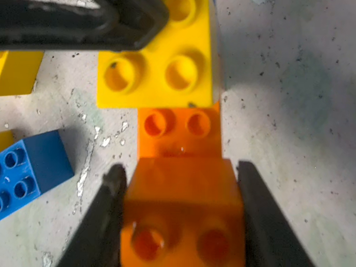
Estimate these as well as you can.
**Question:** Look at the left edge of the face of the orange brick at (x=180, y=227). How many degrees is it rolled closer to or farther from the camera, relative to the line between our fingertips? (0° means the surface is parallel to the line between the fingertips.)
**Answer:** 4° farther

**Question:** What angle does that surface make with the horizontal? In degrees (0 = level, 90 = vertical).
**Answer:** 5°

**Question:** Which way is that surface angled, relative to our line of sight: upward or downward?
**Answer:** down

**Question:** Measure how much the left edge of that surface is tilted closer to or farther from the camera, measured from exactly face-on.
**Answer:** 3° farther

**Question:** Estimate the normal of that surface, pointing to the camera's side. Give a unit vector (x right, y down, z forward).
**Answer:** [-0.06, 0.11, -0.99]

